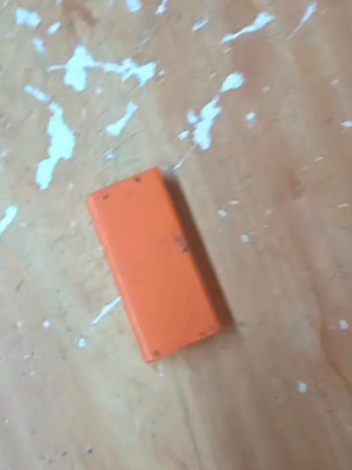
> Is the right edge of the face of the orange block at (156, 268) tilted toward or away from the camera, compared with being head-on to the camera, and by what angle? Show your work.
Normal (right, down, forward): (0.07, -0.14, -0.99)
Result: Away by 2°.
